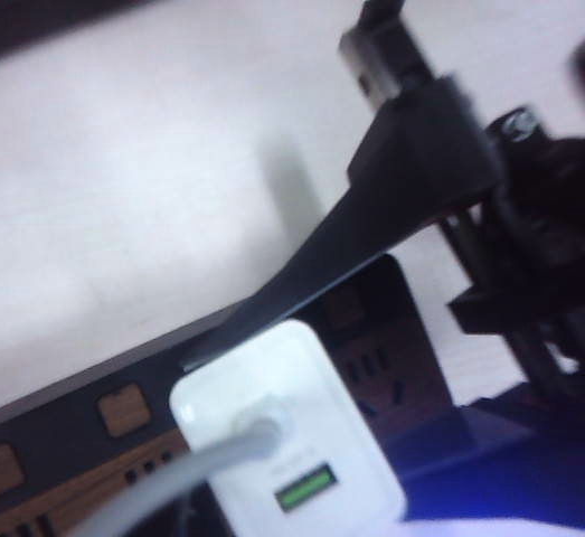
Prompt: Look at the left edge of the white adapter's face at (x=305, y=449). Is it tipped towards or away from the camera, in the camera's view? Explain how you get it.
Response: Normal (right, down, forward): [0.18, -0.11, -0.98]
Result: Towards the camera.

